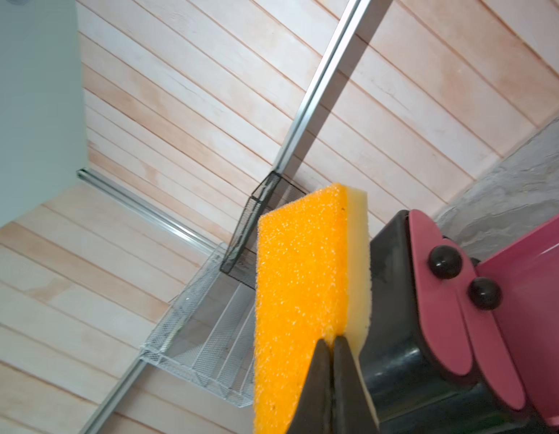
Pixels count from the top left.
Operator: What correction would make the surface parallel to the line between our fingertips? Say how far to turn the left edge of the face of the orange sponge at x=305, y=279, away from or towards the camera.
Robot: Turn it 45° towards the camera
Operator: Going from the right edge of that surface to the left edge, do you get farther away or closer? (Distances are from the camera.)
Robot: Farther away
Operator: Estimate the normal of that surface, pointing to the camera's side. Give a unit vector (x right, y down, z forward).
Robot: x=-0.84, y=-0.22, z=-0.50
